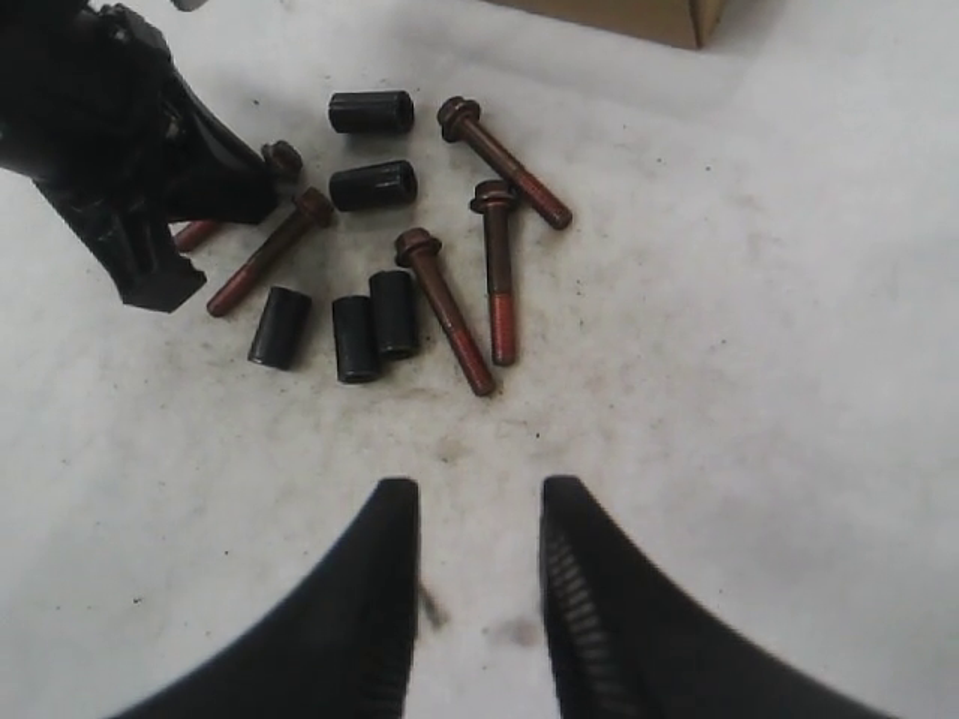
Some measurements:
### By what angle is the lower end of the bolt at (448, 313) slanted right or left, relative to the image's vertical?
26 degrees right

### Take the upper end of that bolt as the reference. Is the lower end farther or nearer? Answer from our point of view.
nearer

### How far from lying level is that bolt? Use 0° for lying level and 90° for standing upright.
5 degrees

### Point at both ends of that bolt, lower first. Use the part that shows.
(487, 395) and (407, 231)

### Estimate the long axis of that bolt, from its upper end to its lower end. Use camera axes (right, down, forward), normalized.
x=0.43, y=0.87, z=-0.25

